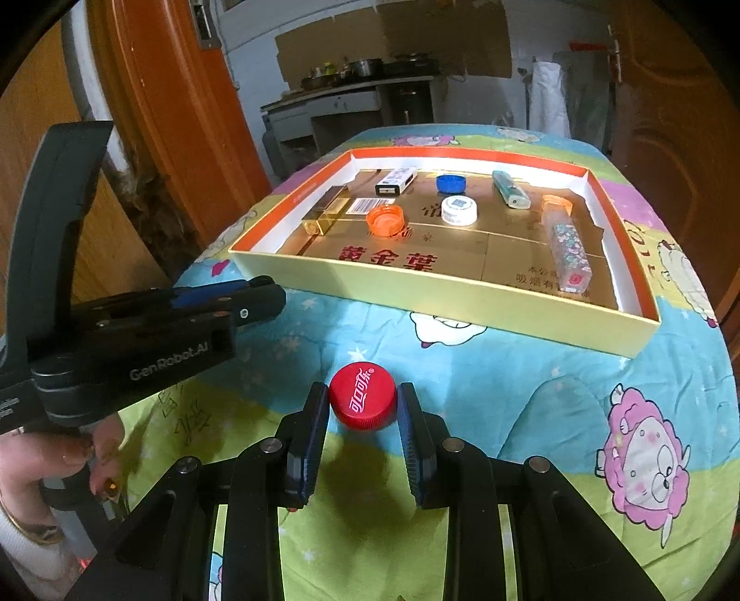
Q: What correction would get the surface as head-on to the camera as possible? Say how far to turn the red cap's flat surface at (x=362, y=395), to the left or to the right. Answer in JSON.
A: {"turn": "right", "degrees": 1}
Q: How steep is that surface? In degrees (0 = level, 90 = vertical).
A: 11°
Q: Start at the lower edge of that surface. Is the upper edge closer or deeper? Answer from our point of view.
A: deeper
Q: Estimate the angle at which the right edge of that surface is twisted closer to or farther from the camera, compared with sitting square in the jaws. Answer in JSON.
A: {"direction": "closer", "degrees": 1}
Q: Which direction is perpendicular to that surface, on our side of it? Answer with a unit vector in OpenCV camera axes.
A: x=0.00, y=-0.63, z=-0.77
